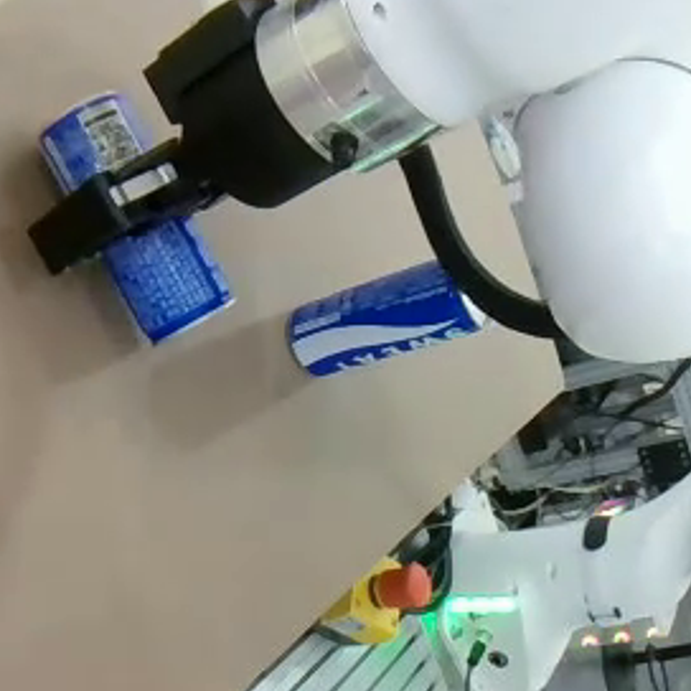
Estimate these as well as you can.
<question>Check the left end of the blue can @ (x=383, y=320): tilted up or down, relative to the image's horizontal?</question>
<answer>Down.</answer>
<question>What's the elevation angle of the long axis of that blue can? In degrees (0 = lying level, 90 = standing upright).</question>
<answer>89°.</answer>
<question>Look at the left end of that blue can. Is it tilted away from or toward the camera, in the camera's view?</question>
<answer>Away.</answer>
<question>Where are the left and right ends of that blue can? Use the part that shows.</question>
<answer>(x=290, y=349) and (x=477, y=293)</answer>
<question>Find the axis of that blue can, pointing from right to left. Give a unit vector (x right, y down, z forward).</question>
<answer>x=-0.82, y=0.25, z=0.51</answer>
